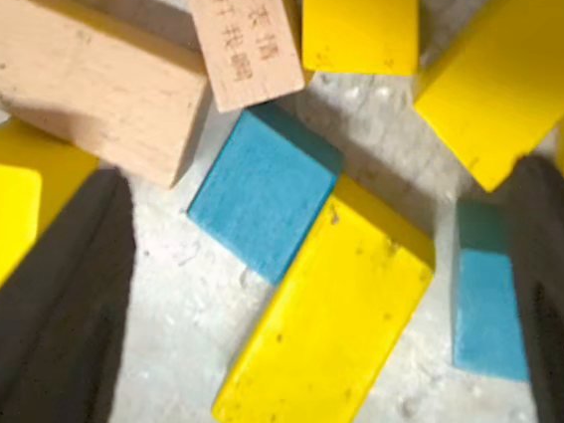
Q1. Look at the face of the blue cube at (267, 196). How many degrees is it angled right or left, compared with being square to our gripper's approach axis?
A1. left by 10 degrees

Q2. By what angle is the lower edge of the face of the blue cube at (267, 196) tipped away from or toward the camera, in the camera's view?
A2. away by 21 degrees

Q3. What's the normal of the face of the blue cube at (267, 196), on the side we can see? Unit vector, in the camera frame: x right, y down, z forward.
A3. x=-0.19, y=0.37, z=-0.91

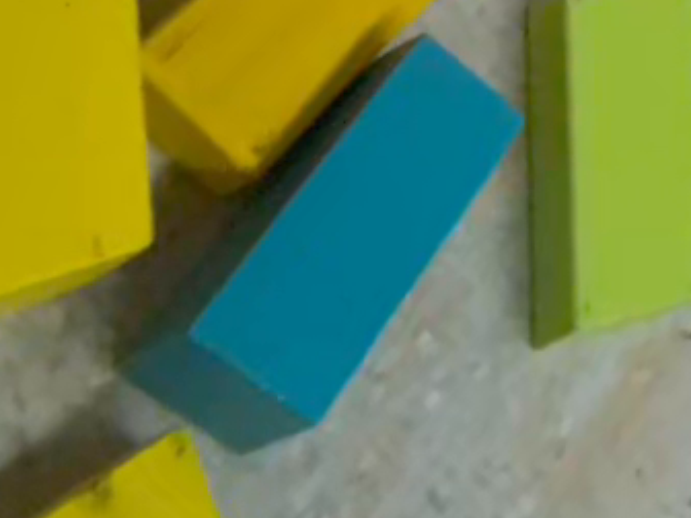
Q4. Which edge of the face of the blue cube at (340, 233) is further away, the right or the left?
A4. right

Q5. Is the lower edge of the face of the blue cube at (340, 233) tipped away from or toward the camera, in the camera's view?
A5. toward

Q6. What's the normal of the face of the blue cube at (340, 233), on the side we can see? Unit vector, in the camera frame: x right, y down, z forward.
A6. x=0.42, y=-0.15, z=-0.89

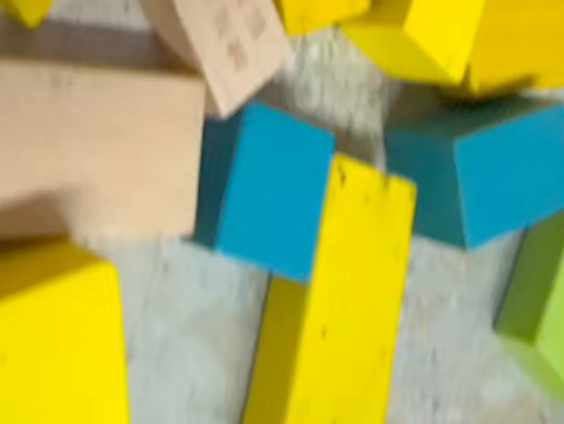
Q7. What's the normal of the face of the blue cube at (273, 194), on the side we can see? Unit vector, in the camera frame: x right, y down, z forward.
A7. x=0.62, y=0.16, z=-0.76

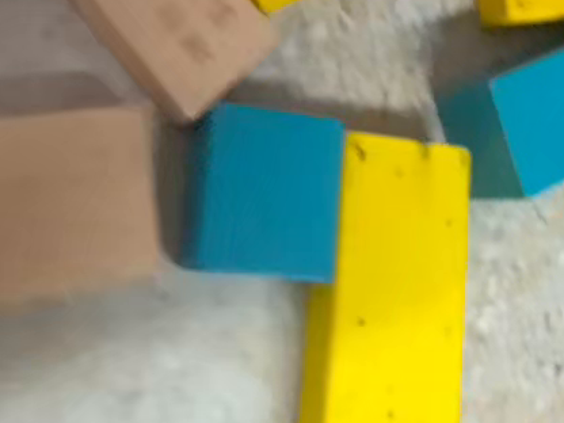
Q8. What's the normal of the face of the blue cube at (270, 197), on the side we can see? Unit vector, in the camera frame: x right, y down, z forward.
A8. x=0.36, y=0.02, z=-0.93

